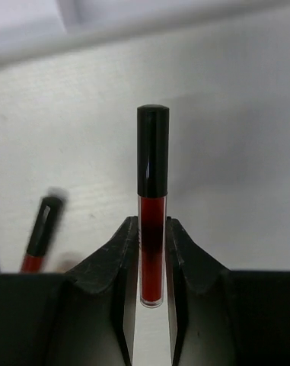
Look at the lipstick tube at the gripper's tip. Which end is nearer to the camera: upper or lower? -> Upper
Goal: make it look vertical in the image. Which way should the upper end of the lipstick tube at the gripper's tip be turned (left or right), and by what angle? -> 0°
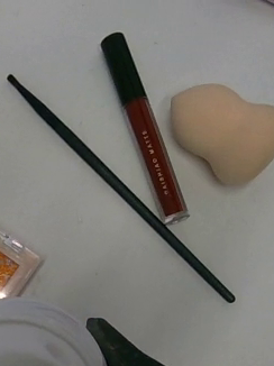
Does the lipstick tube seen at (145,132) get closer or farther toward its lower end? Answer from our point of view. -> Closer
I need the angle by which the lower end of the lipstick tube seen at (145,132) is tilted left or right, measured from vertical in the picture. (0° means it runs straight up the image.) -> 20° right
